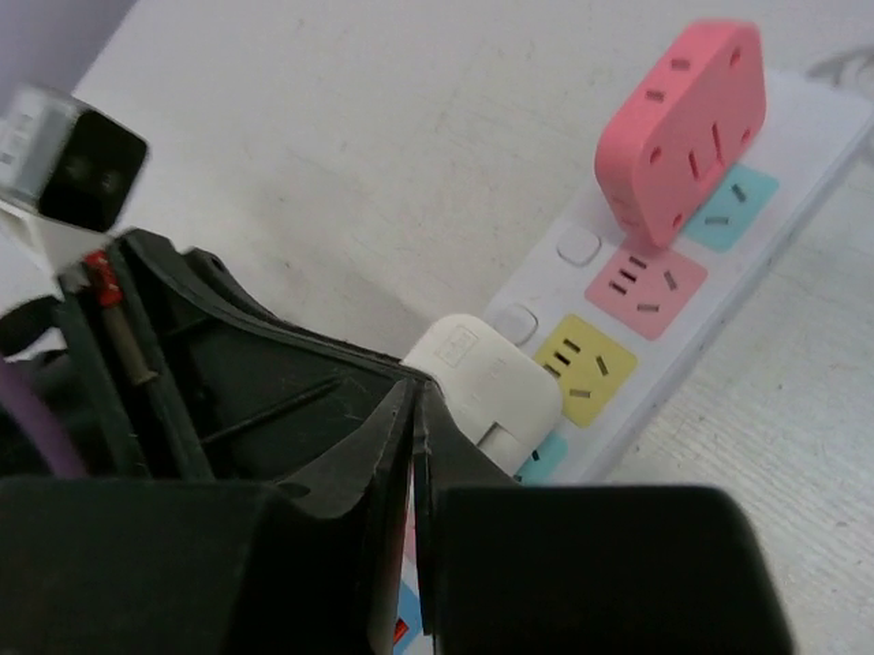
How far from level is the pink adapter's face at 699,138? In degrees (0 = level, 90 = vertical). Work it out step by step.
Normal (right, down, forward): [0.56, 0.46, -0.69]
Up: [-0.39, -0.28, -0.88]
Result: 75°
